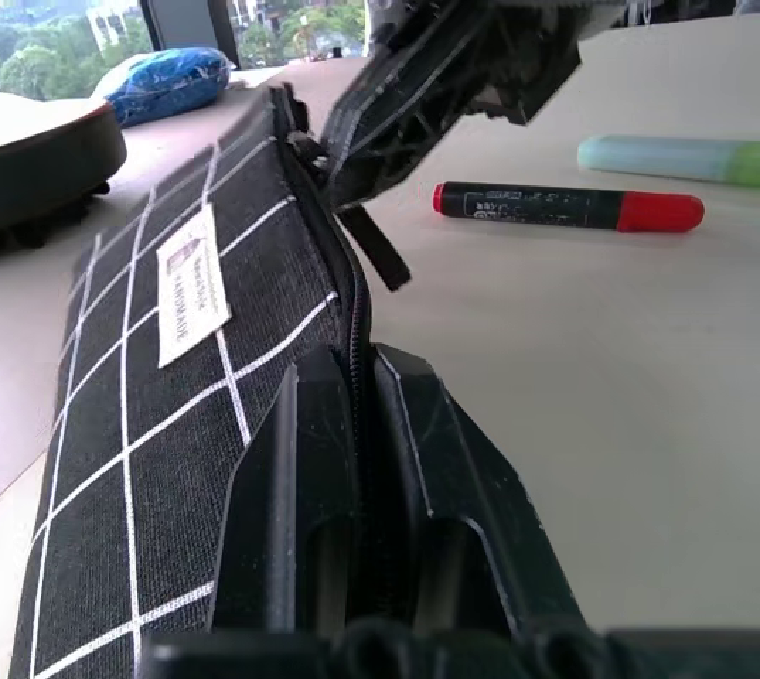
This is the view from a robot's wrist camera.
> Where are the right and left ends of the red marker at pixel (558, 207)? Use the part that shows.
(703, 218) and (433, 197)
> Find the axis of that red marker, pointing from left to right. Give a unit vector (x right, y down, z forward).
(0.89, 0.20, -0.40)
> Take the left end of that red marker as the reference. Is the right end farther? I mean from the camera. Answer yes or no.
No
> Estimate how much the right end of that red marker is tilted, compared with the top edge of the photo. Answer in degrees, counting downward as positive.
4
